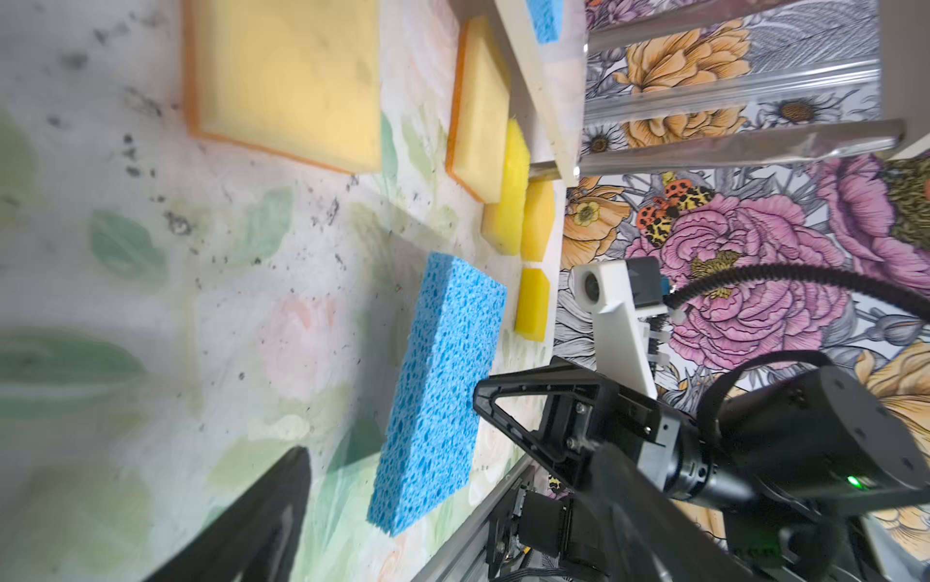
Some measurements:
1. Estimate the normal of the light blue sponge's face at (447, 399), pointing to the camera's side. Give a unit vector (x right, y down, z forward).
x=0.85, y=0.14, z=-0.51
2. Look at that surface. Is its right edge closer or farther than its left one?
Farther.
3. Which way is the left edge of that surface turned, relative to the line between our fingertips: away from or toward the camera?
Toward the camera.
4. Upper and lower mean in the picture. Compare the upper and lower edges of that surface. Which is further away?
The lower edge.
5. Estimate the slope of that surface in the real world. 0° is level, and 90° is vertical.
7°.
